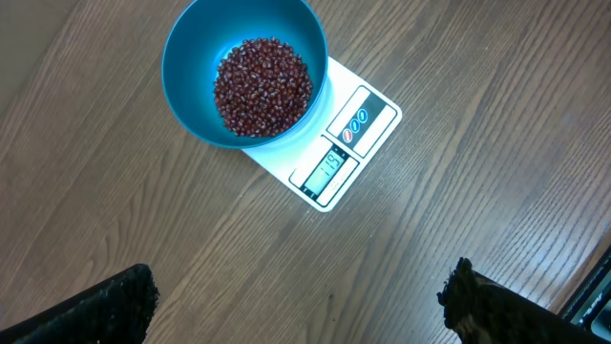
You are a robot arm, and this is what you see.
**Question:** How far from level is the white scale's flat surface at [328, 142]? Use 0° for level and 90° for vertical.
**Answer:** 5 degrees

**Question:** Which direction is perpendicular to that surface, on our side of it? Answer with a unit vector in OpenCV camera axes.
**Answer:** x=-0.10, y=-0.01, z=-1.00

